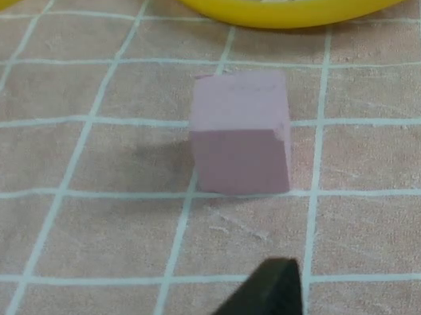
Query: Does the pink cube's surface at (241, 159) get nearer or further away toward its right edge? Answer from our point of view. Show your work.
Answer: Normal (right, down, forward): (-0.14, 0.71, -0.69)
Result: Nearer.
